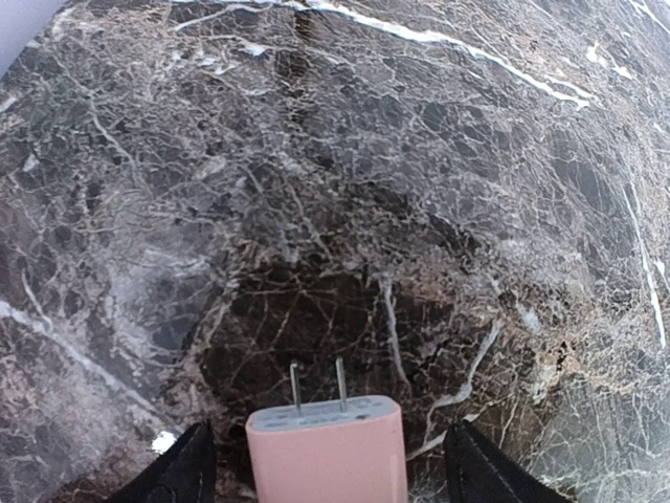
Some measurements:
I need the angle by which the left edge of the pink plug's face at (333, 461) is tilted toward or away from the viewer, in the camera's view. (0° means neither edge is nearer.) 6 degrees toward
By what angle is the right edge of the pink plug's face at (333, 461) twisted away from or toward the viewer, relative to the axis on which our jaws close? 6 degrees away
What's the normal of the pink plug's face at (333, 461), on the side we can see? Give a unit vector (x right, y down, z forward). [0.11, -0.17, -0.98]
